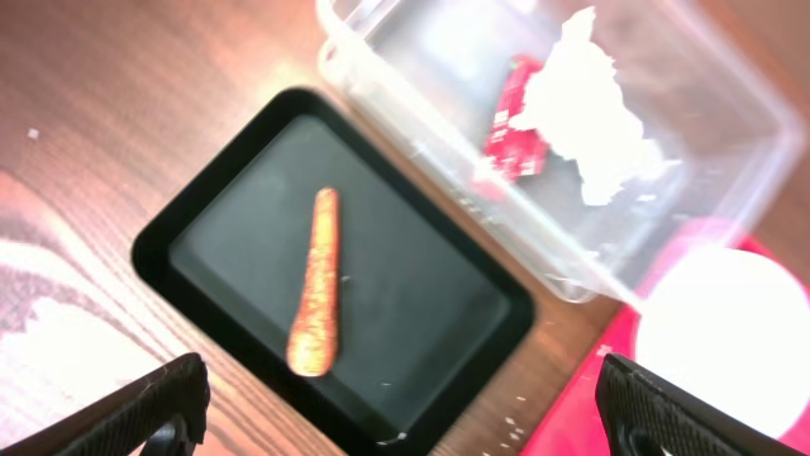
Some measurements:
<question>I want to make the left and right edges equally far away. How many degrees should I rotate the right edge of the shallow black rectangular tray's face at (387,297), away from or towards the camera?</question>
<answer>turn it 6° towards the camera</answer>
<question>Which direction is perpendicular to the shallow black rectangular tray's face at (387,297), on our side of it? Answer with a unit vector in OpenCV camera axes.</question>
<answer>(0.14, -0.02, -0.99)</answer>
